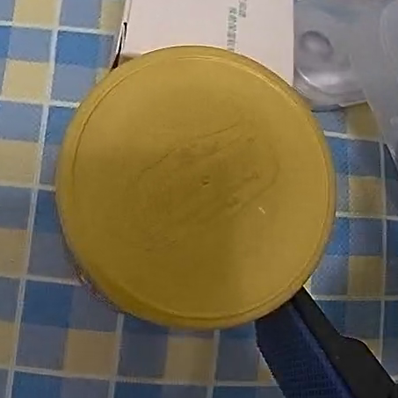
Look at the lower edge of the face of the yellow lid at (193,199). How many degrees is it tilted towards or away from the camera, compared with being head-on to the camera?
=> Towards by 8 deg
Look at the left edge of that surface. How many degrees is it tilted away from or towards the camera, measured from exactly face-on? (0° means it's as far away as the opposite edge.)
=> Towards by 14 deg
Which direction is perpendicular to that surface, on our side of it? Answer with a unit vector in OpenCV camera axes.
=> x=0.25, y=-0.13, z=-0.96
